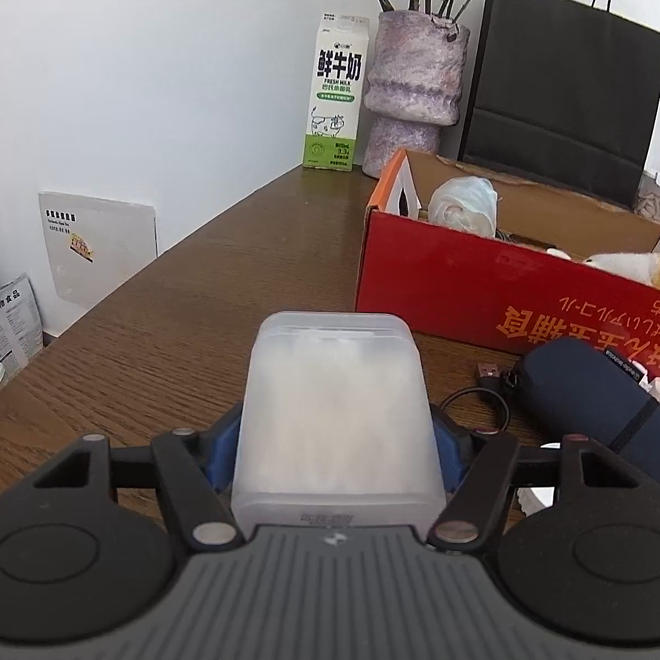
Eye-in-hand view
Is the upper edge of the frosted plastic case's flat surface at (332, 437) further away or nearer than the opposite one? Further away
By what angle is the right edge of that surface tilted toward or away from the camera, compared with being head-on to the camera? Away from the camera by 2°
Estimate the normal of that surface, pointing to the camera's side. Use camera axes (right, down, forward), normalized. (0.03, -0.68, -0.73)
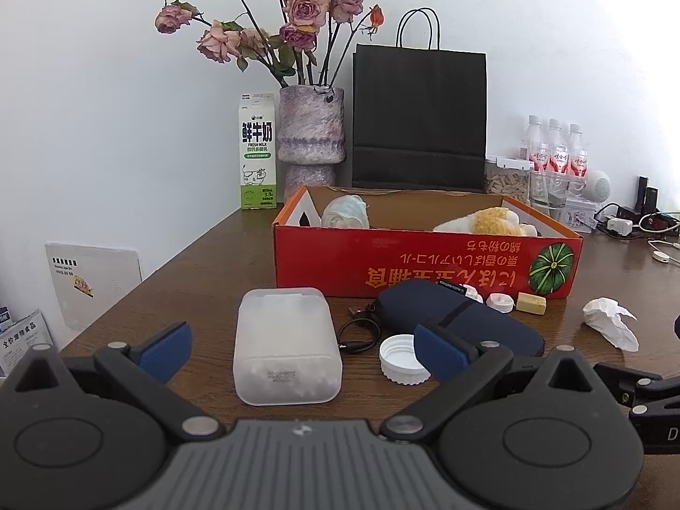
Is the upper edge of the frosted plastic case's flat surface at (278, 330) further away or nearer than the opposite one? Further away
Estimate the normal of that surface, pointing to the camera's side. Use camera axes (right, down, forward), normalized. (0.08, -0.90, -0.42)
